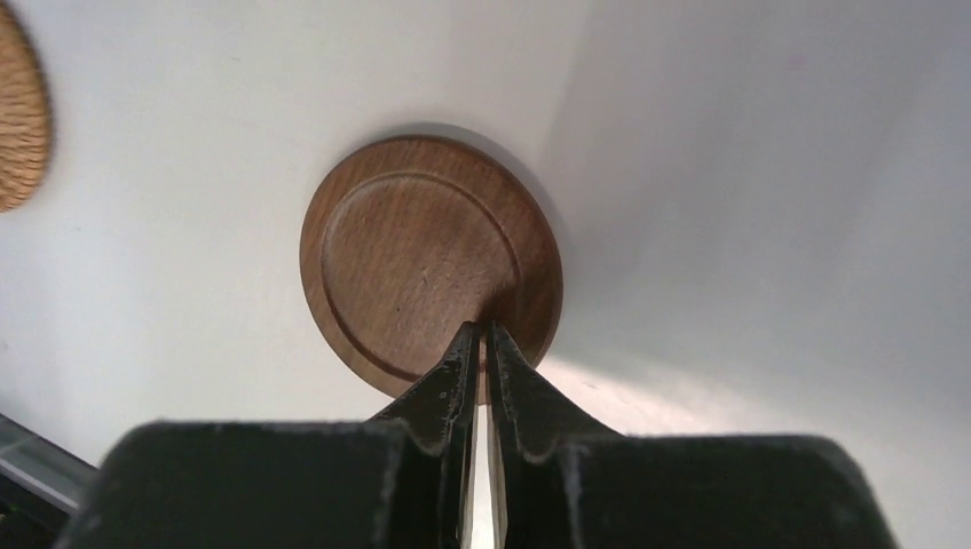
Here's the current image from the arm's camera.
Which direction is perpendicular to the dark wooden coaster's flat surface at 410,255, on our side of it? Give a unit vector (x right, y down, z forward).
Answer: x=-0.35, y=0.26, z=-0.90
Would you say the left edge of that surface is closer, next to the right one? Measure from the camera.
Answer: no
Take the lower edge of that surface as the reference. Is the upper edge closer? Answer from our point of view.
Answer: yes
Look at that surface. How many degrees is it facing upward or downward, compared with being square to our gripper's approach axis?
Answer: upward by 35°
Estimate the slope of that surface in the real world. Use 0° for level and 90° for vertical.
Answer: 1°
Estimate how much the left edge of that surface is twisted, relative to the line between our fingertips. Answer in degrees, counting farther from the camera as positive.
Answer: 20
